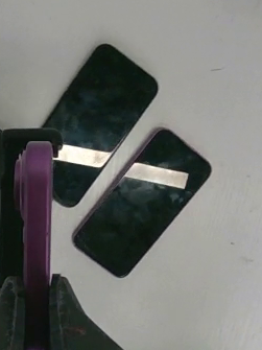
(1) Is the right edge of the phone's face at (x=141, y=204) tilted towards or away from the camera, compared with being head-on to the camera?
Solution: away
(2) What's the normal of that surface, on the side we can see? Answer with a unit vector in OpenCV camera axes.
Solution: x=0.24, y=0.11, z=-0.97
